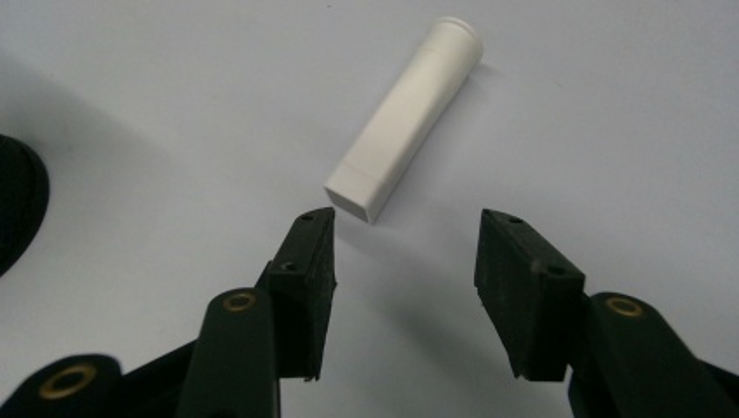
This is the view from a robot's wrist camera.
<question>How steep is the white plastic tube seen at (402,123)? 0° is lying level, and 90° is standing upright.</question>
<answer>2°</answer>
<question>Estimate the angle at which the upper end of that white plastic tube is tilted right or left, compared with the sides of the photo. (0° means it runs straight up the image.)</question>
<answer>Right by 33°</answer>
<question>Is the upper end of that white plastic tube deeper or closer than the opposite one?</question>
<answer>Deeper</answer>
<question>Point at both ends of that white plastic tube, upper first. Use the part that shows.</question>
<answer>(466,23) and (345,211)</answer>
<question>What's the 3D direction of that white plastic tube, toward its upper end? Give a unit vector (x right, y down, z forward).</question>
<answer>x=0.51, y=-0.82, z=0.25</answer>
